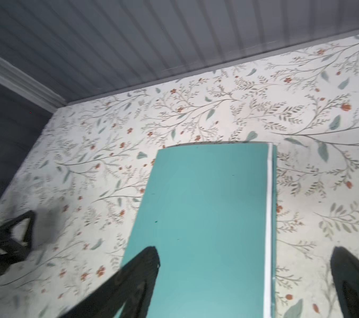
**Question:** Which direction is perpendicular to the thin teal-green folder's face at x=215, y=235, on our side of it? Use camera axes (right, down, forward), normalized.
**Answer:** [-0.56, -0.43, -0.71]

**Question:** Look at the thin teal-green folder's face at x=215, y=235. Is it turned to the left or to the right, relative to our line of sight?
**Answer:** to the left

